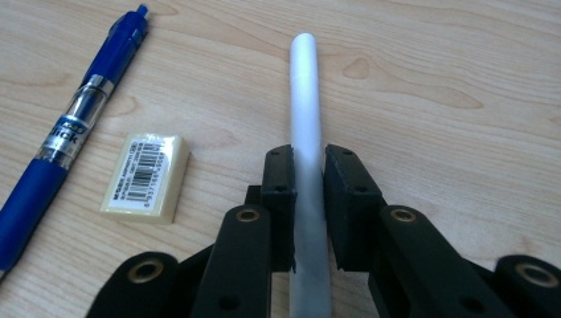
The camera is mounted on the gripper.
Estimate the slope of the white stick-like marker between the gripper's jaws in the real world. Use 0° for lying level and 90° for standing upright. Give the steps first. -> Ends: upper (303, 33); lower (314, 317)
Axis, lower to upper (right, down, forward): (0.01, -0.89, 0.45)
Up: (-0.01, -0.44, -0.90)
Result: 0 degrees
